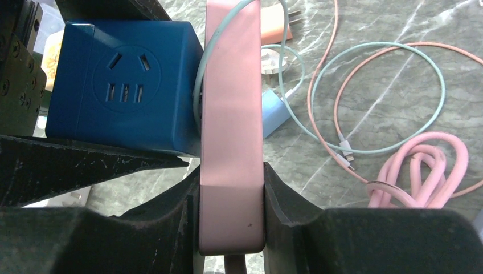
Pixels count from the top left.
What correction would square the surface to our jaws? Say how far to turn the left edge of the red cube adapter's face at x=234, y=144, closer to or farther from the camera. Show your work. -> Normal (right, down, forward): [-0.01, -0.20, -0.98]
Line between the fingertips: [1.00, 0.00, -0.02]
Result: Turn it 1 degree farther from the camera
